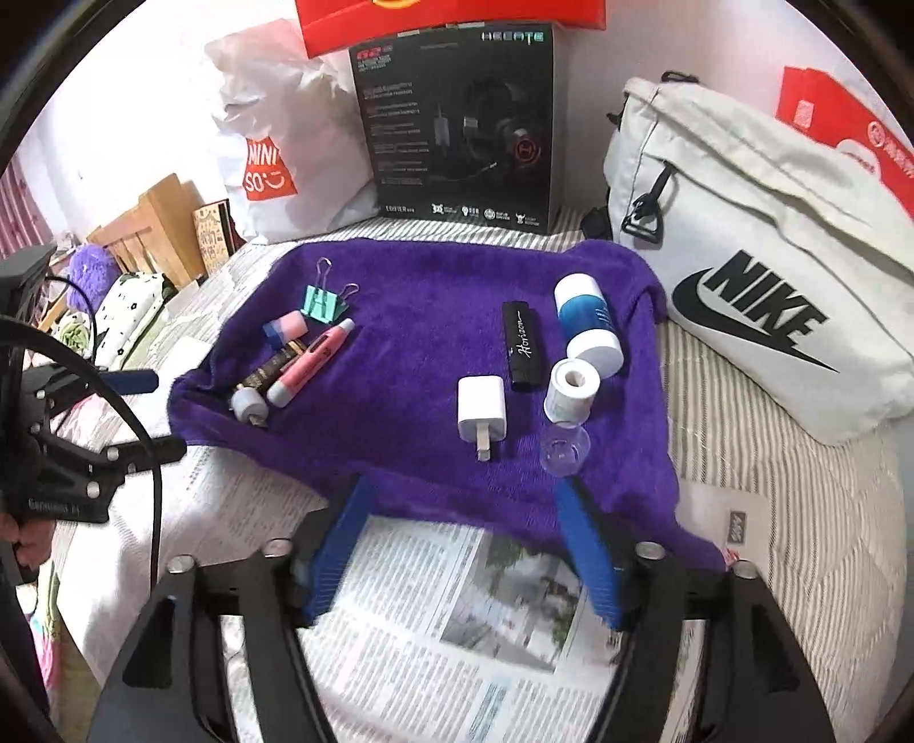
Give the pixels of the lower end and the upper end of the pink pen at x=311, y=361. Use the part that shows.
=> x=272, y=404 and x=352, y=321
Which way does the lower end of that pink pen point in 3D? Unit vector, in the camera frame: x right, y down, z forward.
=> x=-0.53, y=0.69, z=-0.50
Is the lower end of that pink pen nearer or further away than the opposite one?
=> nearer
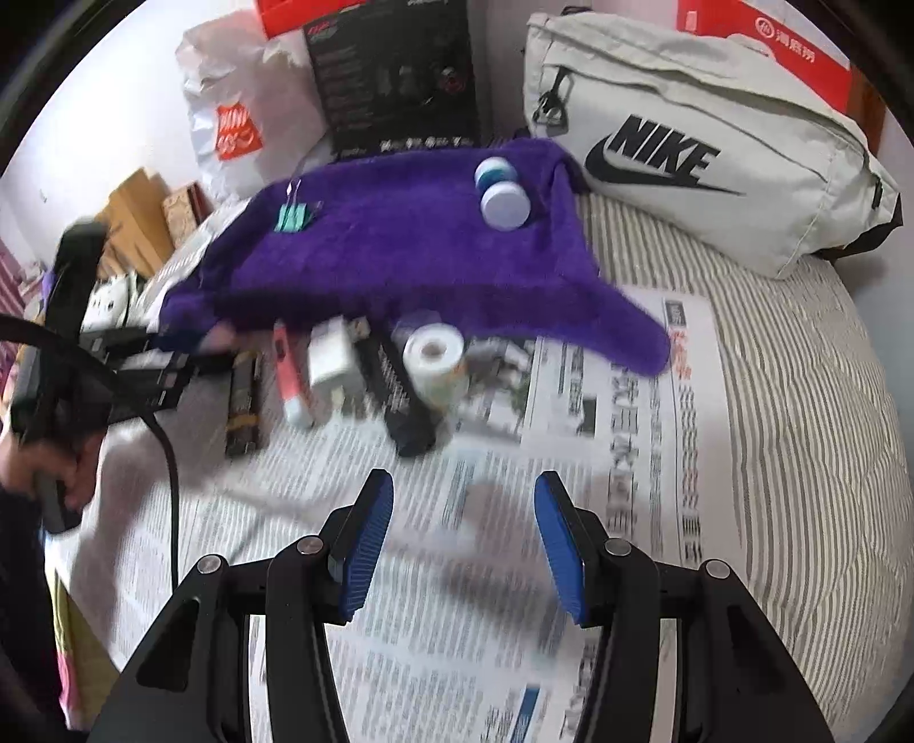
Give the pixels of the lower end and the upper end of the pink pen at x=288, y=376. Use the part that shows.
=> x=303, y=430 and x=276, y=321
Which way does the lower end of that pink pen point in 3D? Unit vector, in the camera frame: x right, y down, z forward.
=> x=0.47, y=0.72, z=-0.51
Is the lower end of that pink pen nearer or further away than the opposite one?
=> nearer
